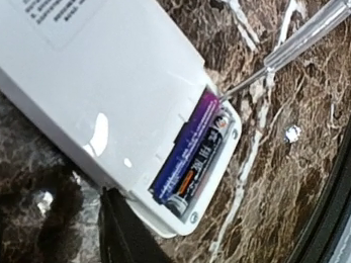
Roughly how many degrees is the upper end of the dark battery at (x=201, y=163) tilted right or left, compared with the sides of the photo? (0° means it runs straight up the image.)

28° right

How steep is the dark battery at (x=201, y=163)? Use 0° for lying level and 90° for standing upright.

6°

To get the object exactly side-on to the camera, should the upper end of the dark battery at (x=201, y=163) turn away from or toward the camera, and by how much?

turn it 23° toward the camera

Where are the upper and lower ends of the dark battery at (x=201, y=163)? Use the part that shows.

(x=226, y=112) and (x=172, y=212)

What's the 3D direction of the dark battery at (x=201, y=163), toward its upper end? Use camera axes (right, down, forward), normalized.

x=0.45, y=-0.79, z=0.42

